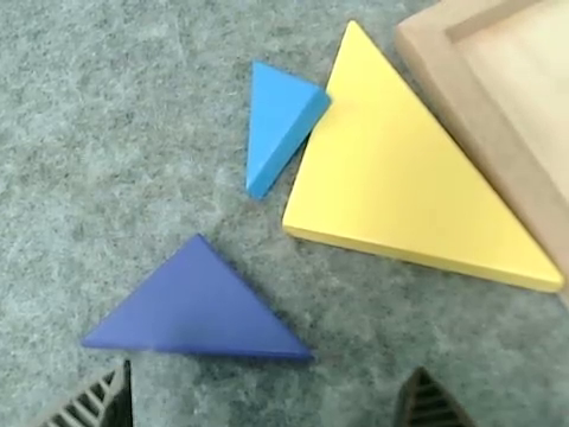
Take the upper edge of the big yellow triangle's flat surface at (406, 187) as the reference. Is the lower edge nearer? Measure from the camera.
Yes.

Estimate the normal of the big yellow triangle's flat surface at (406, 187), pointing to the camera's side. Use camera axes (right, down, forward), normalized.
[-0.13, -0.37, -0.92]

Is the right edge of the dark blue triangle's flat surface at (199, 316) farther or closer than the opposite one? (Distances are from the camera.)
Closer.

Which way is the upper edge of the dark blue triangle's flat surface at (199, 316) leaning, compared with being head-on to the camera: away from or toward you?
Away from me.

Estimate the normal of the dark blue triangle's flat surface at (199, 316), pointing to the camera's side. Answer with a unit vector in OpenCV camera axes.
[-0.15, -0.35, -0.93]

